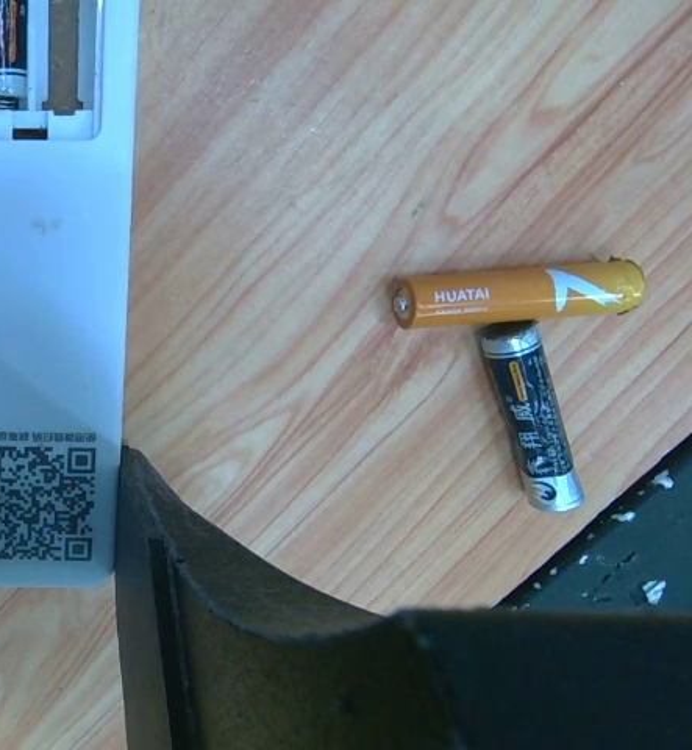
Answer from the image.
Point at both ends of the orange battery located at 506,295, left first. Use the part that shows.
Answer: 392,306 and 643,283
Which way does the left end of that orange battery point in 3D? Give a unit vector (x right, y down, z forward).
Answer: x=-0.94, y=0.09, z=-0.33
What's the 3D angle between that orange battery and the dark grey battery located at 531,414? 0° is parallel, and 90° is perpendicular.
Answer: 71 degrees
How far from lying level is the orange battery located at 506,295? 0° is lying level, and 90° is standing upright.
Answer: 1 degree
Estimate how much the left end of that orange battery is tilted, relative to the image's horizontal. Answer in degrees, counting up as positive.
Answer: -5
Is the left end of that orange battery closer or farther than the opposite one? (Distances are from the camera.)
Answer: closer
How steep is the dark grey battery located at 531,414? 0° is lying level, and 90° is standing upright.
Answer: 1 degree
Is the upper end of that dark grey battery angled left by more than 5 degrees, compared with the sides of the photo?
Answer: yes
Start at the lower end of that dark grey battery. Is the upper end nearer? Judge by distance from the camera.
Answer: yes
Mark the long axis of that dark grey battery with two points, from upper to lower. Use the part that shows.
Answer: 504,322 and 560,511
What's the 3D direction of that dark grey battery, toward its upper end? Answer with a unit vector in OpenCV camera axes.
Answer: x=-0.30, y=-0.88, z=-0.38
